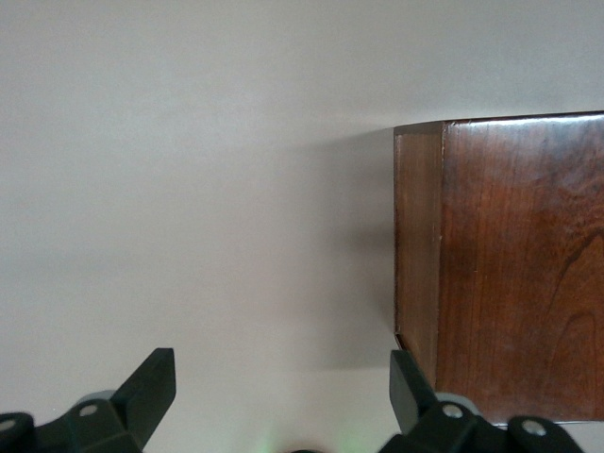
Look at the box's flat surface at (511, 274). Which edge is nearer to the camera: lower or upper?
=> The upper edge.
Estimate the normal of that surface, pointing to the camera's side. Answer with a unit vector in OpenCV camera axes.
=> [-0.02, 0.23, -0.97]
